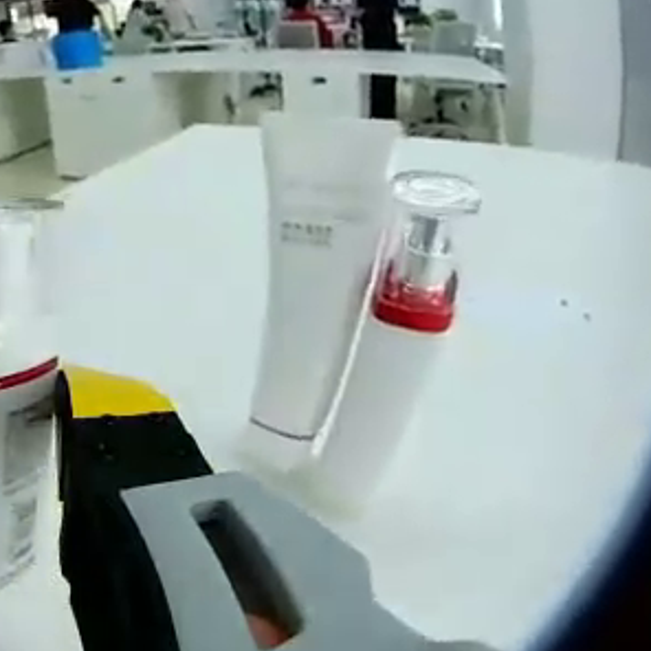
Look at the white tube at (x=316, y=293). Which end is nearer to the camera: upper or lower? upper
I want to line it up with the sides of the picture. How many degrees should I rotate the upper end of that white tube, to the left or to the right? turn it 9 degrees left
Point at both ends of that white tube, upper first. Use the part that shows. (x=326, y=113) and (x=272, y=468)
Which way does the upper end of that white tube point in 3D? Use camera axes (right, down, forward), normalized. x=0.14, y=-0.85, z=-0.50
